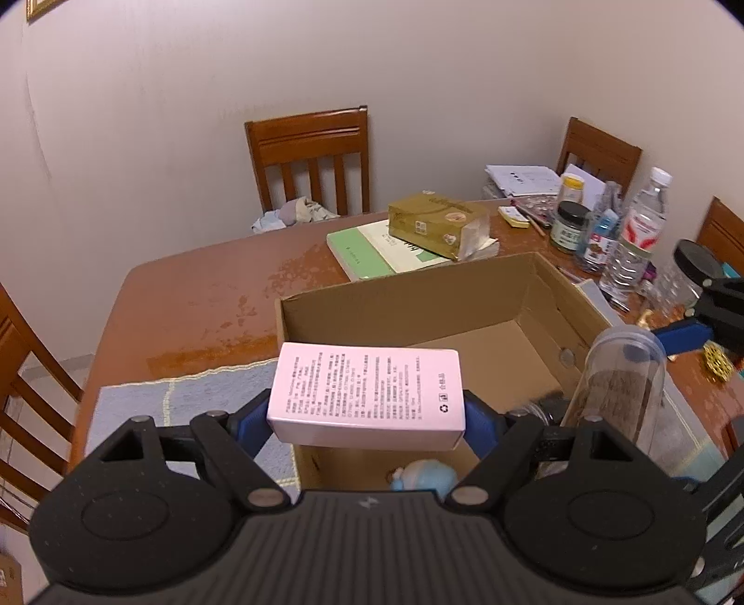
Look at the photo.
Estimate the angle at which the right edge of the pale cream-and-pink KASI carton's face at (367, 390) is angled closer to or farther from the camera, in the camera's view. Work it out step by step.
Normal (right, down, forward): [0.03, -0.69, -0.72]
Result: 2 degrees farther

